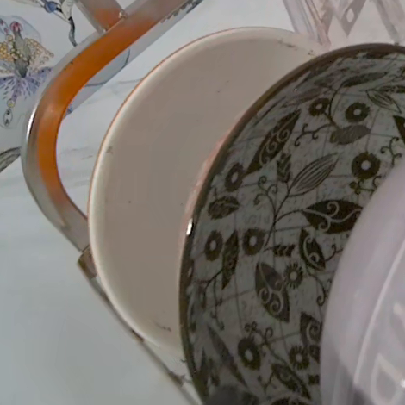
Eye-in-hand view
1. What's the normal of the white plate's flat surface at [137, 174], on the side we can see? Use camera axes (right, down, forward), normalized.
x=0.33, y=0.20, z=-0.92
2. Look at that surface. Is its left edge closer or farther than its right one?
closer
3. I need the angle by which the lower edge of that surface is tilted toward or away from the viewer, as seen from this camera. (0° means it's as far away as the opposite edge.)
away by 10°
